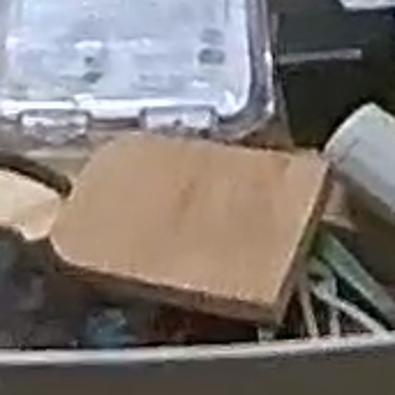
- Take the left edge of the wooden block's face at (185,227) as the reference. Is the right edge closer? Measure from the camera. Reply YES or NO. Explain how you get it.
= Normal (right, down, forward): (-0.19, -0.63, -0.75)
Result: YES
